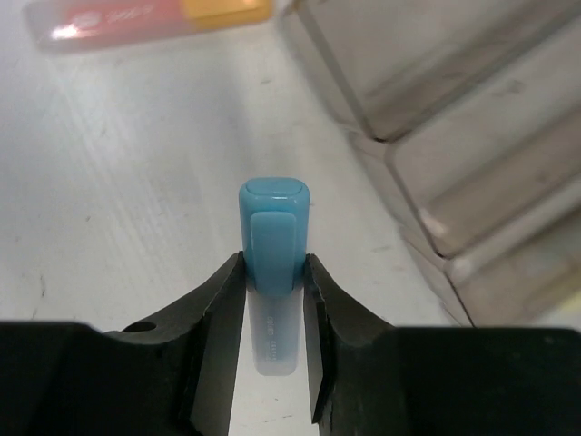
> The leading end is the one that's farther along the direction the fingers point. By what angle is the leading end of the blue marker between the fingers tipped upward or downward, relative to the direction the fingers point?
Up by 75 degrees
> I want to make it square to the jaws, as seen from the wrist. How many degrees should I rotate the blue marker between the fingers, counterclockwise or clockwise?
0 degrees
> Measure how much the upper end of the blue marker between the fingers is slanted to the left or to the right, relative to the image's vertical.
Left by 2 degrees
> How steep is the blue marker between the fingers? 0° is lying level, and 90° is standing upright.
15 degrees
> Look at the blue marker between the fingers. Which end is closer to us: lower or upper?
Upper
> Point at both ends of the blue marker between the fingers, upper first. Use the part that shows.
(271, 178) and (277, 375)
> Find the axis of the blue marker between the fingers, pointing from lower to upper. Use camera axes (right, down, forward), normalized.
x=0.00, y=-0.82, z=-0.58
